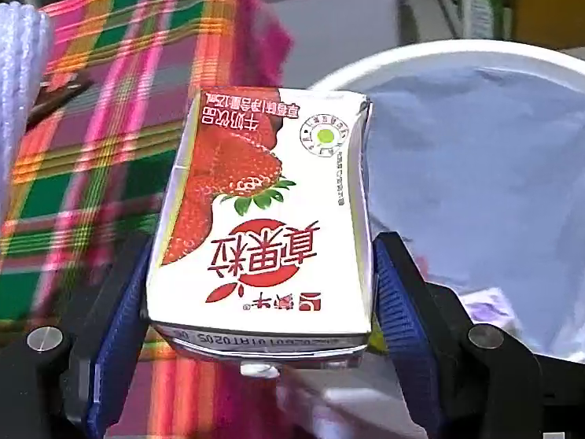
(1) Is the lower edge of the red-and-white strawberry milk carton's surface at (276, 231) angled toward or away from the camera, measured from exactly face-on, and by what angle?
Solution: 28° toward the camera
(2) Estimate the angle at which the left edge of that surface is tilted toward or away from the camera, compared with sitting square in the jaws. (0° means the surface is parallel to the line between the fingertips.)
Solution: 0°
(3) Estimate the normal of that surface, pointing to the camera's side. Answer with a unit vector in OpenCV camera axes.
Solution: (0.06, -0.49, -0.87)
